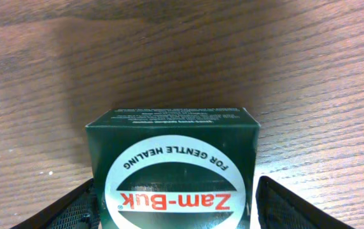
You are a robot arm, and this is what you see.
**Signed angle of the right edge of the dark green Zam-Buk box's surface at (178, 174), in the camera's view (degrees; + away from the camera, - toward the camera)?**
-3

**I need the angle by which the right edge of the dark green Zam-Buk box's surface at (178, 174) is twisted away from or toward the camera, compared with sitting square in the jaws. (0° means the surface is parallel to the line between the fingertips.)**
toward by 3°

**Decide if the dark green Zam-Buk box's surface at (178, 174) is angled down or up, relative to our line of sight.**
down

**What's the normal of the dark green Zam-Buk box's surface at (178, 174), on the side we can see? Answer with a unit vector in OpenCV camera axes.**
(-0.02, 0.25, -0.97)

